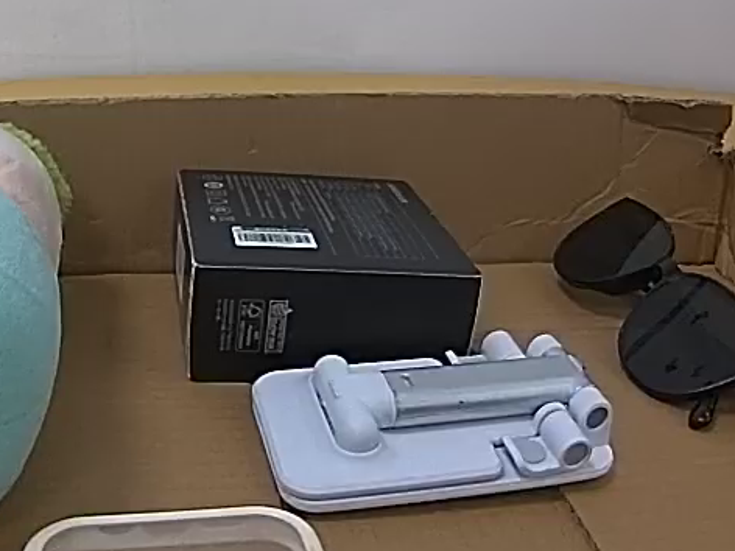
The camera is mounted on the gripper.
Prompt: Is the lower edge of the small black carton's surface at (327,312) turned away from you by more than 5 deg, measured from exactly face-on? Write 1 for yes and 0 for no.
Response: 1

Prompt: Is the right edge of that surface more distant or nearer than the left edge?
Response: more distant

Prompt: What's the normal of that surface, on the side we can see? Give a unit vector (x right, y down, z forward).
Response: x=0.22, y=0.41, z=-0.88

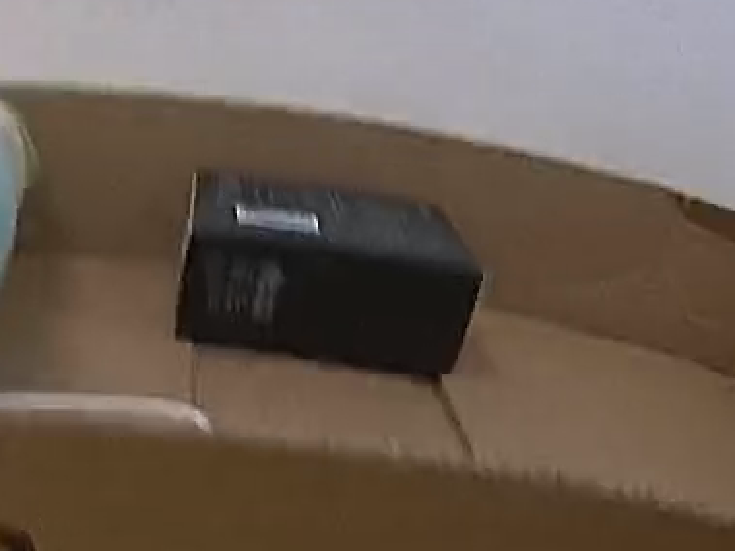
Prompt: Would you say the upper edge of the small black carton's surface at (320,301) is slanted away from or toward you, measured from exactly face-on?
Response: toward

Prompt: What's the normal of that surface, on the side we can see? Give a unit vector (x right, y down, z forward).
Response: x=0.13, y=0.19, z=-0.97

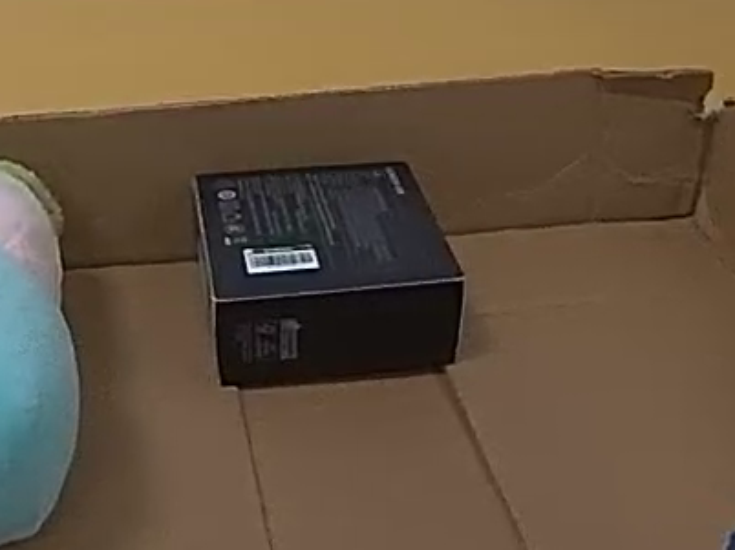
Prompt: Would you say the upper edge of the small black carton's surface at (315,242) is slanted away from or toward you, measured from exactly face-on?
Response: away

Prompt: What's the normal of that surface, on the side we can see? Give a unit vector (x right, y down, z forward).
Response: x=0.05, y=-0.82, z=-0.57

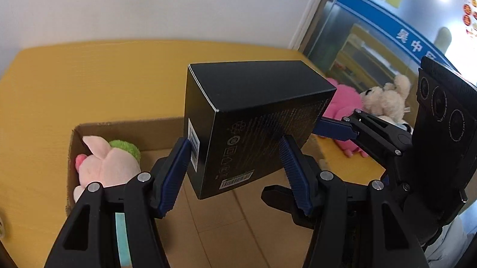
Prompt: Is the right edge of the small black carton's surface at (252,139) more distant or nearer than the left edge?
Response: more distant

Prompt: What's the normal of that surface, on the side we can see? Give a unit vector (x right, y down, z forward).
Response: x=0.44, y=0.70, z=-0.57

